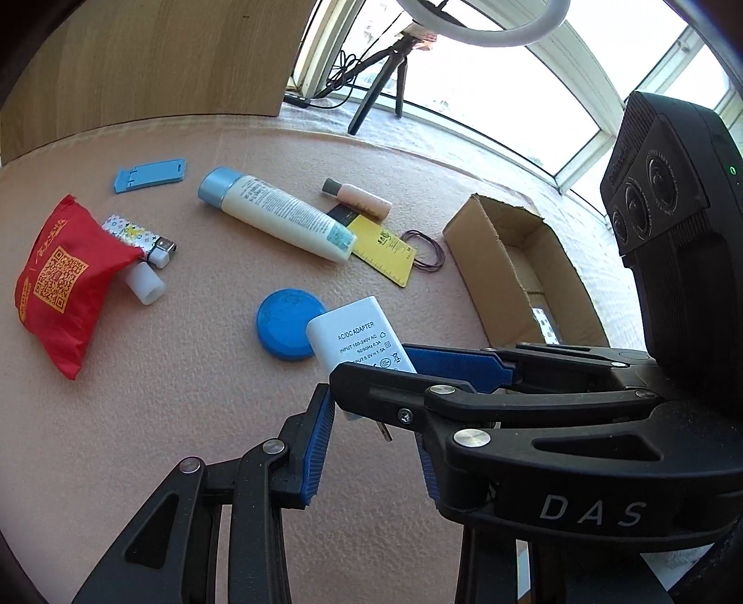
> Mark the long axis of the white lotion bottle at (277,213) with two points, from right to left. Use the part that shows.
(351,251) and (203,179)
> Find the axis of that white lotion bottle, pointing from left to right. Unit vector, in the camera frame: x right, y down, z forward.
[0.87, 0.45, 0.21]
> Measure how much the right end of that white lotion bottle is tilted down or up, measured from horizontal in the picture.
26° down
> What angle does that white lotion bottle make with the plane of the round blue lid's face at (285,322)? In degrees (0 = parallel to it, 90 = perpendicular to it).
4°
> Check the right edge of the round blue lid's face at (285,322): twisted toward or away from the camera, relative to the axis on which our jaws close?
away from the camera
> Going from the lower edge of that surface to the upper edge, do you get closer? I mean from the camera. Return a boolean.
false
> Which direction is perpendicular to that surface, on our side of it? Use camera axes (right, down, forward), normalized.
[0.37, -0.48, -0.80]
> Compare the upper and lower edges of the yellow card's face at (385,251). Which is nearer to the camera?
the lower edge
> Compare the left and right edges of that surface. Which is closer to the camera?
the left edge
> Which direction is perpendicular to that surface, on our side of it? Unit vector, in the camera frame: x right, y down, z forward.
[0.34, -0.45, -0.82]
